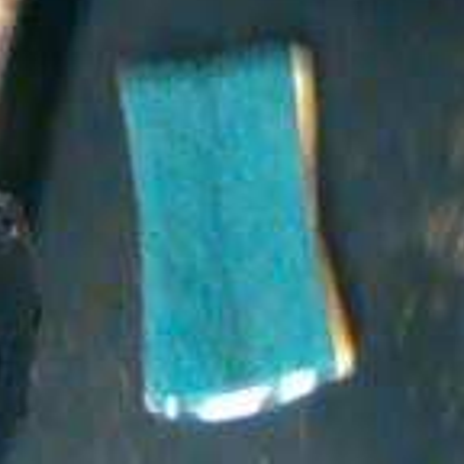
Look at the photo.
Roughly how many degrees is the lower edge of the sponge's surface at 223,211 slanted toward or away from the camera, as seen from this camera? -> Toward the camera by 4°
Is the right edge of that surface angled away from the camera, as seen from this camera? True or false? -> False
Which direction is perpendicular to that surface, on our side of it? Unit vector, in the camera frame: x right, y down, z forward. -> x=-0.14, y=-0.05, z=-0.99
